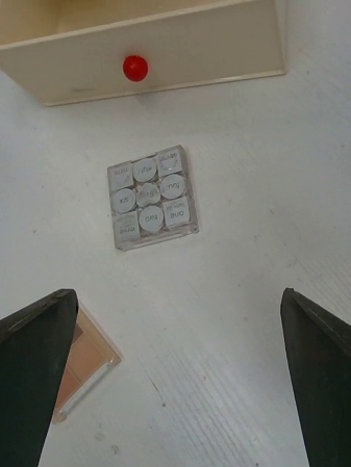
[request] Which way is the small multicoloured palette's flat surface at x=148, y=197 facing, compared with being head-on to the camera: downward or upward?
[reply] up
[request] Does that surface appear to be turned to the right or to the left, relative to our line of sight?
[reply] left
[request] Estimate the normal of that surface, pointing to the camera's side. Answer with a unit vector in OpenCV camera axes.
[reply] x=-0.35, y=-0.27, z=-0.90
